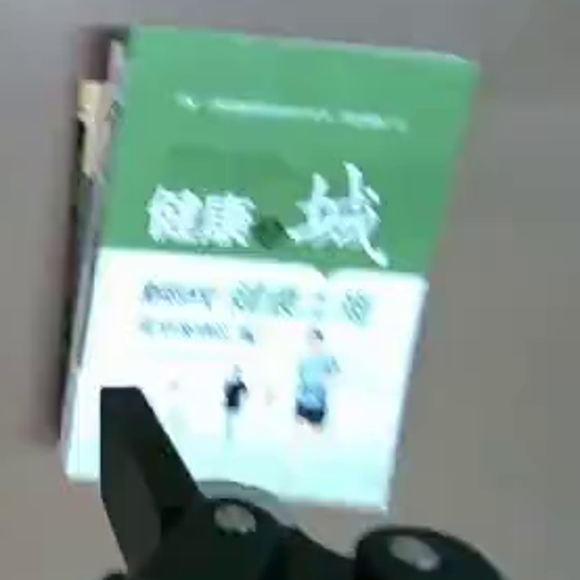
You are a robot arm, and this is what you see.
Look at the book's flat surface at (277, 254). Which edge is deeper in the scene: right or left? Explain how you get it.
Normal (right, down, forward): x=0.39, y=0.35, z=-0.85
Result: right
